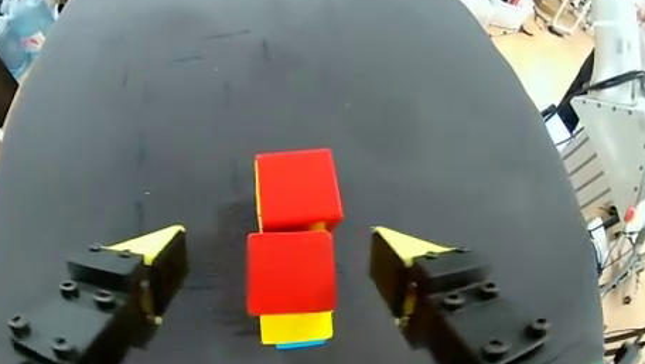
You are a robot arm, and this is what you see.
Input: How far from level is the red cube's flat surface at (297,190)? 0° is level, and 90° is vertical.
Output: 1°
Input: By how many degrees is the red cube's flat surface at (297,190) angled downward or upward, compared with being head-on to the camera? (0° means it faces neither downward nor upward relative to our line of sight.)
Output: upward by 21°
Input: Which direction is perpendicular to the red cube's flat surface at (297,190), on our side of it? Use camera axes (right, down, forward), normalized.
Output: (0.12, -0.38, -0.92)
